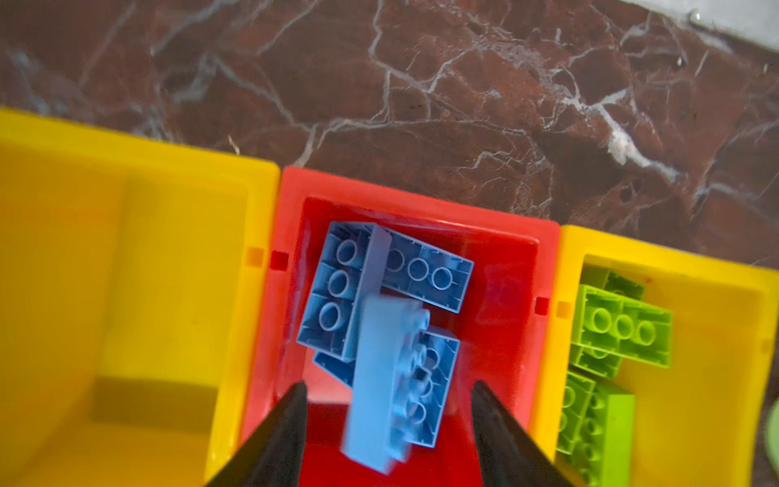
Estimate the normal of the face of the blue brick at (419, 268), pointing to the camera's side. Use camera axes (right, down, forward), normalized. [0.13, 0.07, -0.99]
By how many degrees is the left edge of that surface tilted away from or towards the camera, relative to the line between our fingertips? 6° towards
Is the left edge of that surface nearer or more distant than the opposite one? Nearer
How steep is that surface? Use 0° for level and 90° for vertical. 4°
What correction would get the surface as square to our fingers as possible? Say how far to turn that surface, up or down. Turn it 23° down
